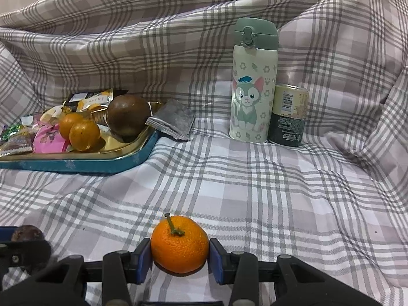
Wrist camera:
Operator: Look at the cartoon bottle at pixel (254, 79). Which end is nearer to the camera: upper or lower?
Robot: Upper
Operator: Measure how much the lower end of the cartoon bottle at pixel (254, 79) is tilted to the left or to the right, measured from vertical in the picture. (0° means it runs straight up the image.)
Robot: Left by 4 deg
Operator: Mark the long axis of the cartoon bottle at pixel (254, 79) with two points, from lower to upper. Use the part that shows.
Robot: (247, 141) and (256, 18)
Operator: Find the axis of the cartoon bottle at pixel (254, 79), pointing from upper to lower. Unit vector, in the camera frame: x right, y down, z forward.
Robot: x=-0.02, y=0.84, z=0.55
